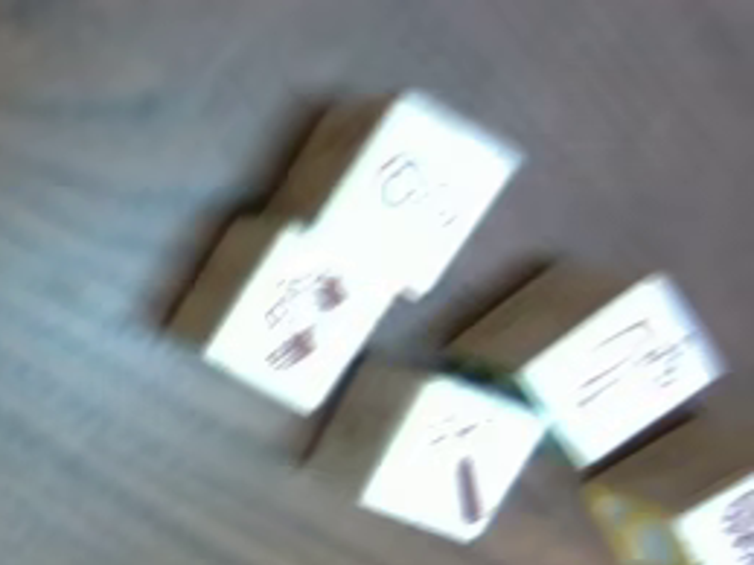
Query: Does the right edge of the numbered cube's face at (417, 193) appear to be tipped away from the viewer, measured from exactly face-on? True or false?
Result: true
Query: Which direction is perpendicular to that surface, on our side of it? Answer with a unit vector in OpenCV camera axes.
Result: [0.48, 0.12, -0.87]
